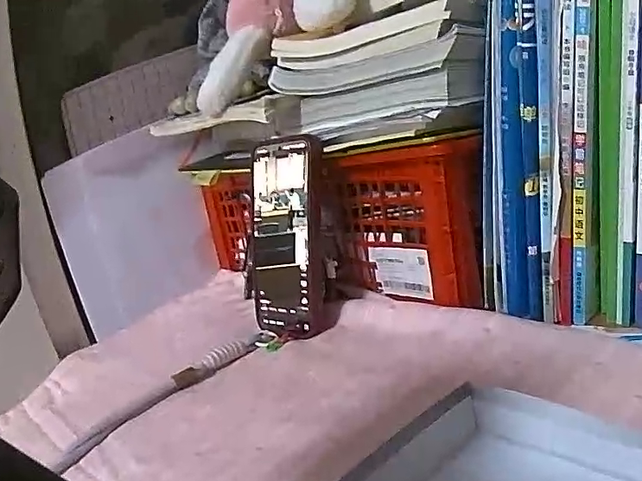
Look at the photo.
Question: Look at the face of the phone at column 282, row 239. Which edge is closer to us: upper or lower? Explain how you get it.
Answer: Normal (right, down, forward): (-0.73, 0.11, -0.68)
Result: Upper.

